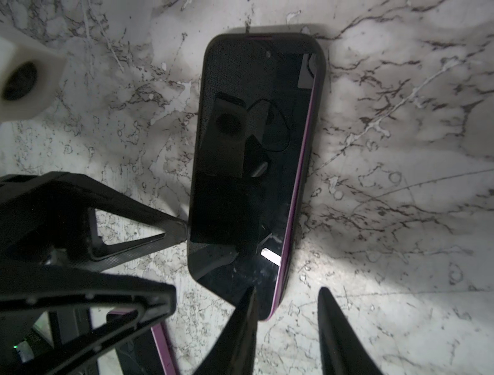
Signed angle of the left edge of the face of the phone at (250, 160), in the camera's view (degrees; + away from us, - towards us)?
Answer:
34
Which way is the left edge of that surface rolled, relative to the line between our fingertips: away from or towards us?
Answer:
Away
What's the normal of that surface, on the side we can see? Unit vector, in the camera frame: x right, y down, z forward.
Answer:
x=-0.56, y=0.16, z=-0.81
